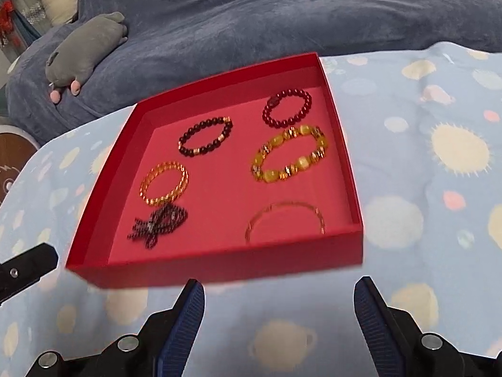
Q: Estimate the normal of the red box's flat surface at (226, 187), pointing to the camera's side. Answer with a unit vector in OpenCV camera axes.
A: x=-0.31, y=-0.63, z=-0.72
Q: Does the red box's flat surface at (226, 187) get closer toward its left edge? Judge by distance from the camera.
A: Nope
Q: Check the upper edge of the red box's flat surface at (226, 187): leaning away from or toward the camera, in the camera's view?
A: Away from the camera
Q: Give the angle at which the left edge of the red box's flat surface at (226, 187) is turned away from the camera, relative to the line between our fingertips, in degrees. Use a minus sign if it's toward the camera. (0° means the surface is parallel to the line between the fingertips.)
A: 14
